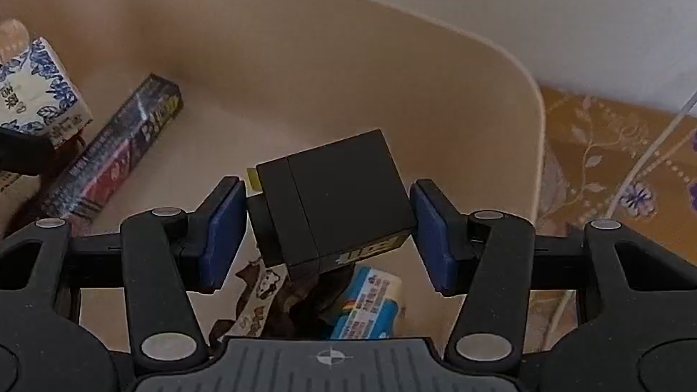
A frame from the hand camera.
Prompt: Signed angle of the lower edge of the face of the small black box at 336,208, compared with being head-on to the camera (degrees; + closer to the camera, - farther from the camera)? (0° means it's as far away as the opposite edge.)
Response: 14

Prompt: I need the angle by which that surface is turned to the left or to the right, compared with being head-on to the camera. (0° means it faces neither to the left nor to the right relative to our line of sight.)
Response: 4° to the left

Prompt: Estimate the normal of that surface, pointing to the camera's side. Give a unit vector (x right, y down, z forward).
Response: x=-0.05, y=-0.27, z=-0.96

